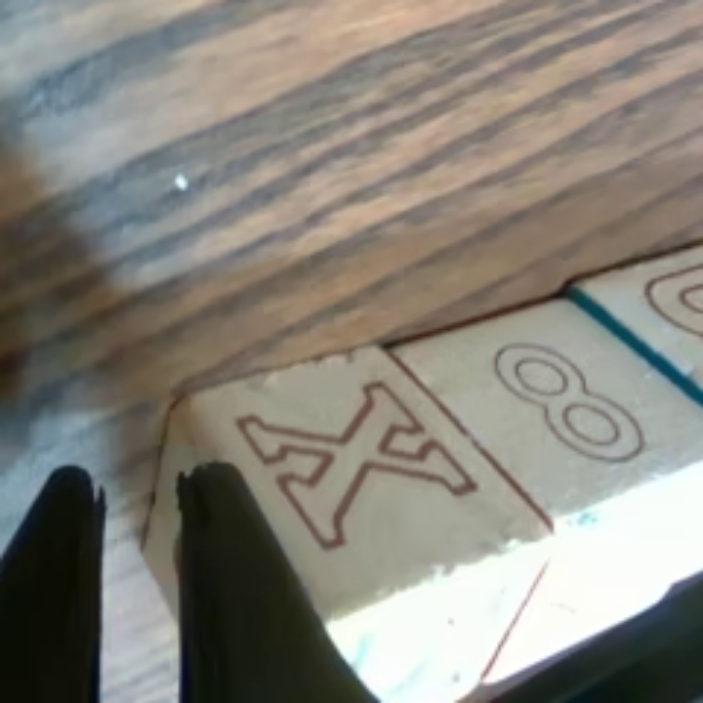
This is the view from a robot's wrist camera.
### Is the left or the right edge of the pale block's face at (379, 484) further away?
right

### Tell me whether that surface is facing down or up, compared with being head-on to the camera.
up

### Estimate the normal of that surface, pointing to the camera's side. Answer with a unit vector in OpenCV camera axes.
[0.21, -0.71, -0.67]

